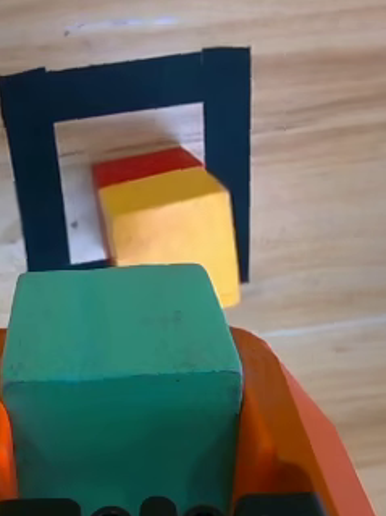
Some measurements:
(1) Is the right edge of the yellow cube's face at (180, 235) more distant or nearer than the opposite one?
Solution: more distant
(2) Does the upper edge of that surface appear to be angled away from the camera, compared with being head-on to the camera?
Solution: no
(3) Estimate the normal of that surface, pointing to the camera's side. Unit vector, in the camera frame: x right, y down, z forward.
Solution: (0.23, 0.32, -0.92)
